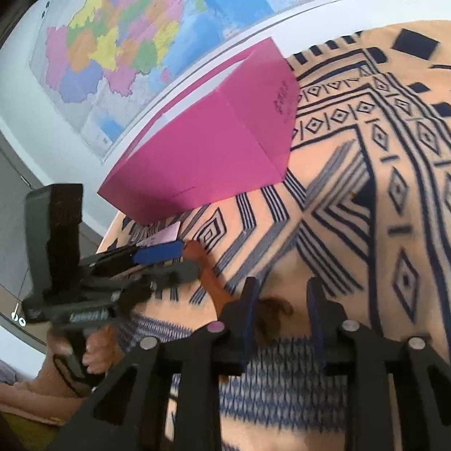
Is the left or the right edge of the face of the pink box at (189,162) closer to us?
The right edge.
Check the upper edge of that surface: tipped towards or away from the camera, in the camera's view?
Towards the camera.
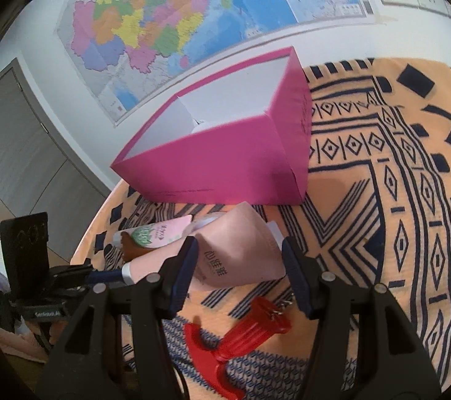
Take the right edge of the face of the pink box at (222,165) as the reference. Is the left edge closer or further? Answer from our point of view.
Further.
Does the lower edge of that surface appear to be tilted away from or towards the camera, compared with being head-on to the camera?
Away from the camera.
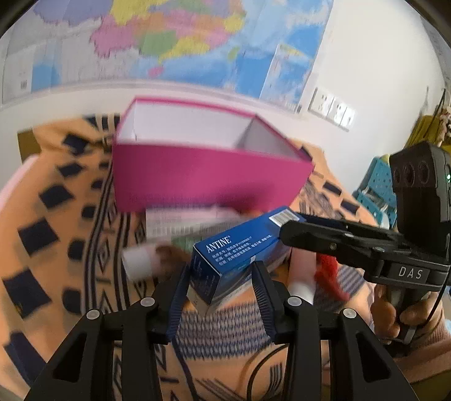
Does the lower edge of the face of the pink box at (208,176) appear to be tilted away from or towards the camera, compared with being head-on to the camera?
Away from the camera.
